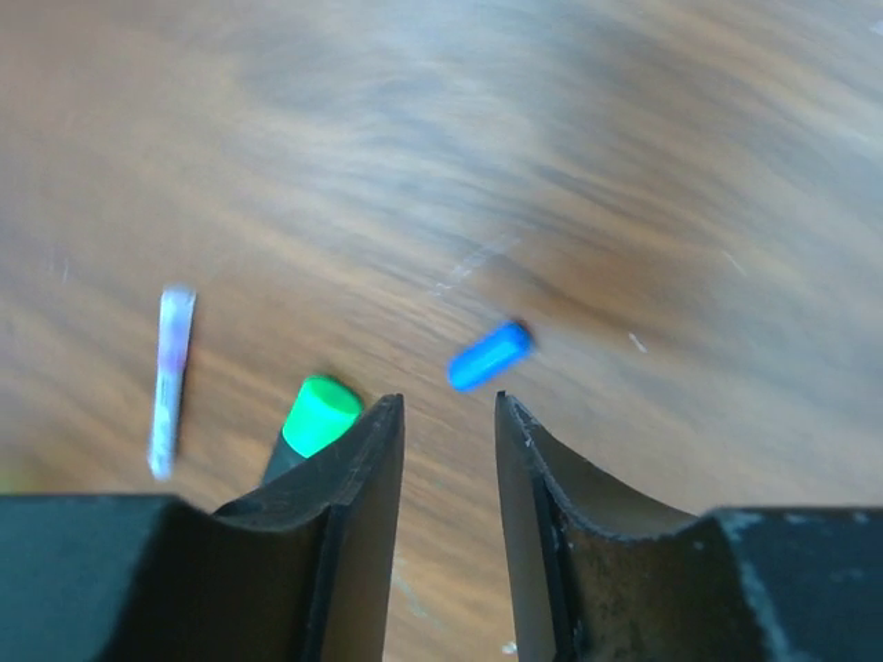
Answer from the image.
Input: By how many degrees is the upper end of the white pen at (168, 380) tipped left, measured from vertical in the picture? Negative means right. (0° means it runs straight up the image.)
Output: -6
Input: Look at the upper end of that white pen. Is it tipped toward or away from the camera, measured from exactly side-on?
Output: Toward the camera.
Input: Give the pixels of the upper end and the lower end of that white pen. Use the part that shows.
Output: (178, 285) and (159, 479)
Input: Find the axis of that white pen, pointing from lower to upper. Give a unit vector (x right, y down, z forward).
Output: x=0.34, y=-0.78, z=-0.52
